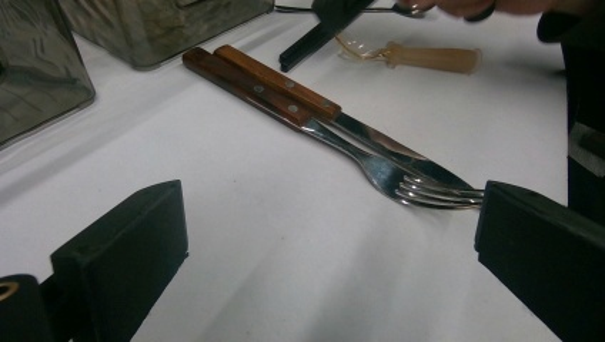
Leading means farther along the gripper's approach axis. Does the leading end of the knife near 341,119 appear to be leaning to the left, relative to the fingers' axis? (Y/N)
Y

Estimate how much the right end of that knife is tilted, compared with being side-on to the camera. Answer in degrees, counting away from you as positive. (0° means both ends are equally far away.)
-14

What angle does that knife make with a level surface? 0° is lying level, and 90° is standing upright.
3 degrees

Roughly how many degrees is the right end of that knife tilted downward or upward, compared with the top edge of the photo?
down by 31 degrees

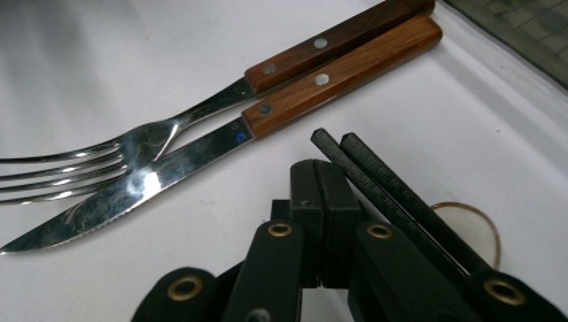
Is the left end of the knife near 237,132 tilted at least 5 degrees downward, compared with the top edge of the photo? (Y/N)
Y

